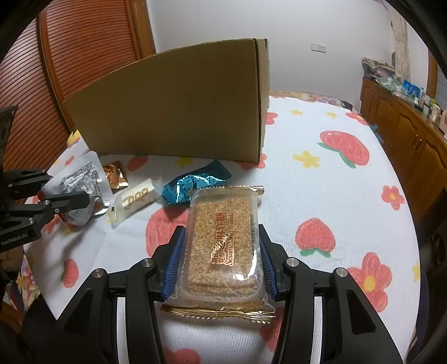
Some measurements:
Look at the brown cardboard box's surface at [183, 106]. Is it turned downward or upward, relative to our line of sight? Down
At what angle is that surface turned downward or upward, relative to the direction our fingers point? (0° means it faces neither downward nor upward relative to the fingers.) Down by 38°
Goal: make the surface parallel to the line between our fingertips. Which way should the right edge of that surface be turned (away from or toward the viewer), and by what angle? Turn it away from the viewer by 15°
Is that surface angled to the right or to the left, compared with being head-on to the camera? Left
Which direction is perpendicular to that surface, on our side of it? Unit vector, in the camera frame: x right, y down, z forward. x=-0.25, y=0.76, z=-0.60
